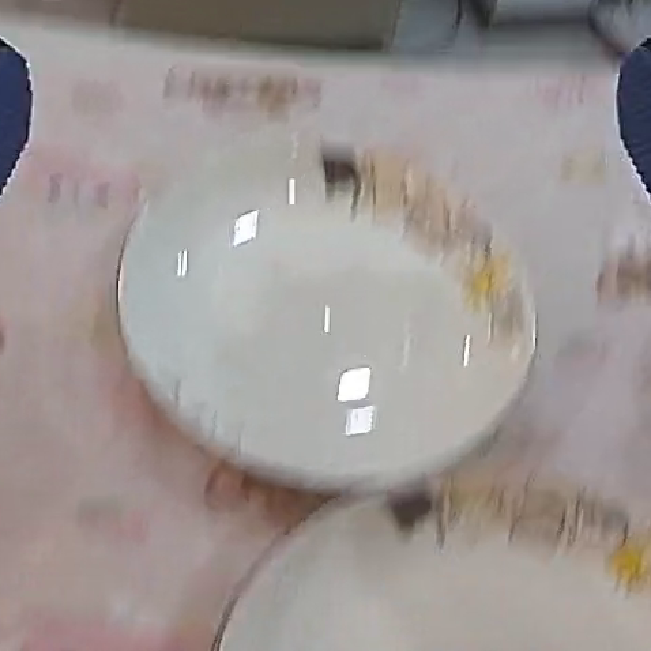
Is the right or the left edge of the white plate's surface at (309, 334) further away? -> right
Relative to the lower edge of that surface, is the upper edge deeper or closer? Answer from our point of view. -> deeper
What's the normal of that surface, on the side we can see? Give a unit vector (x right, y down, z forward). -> (0.16, -0.50, -0.85)
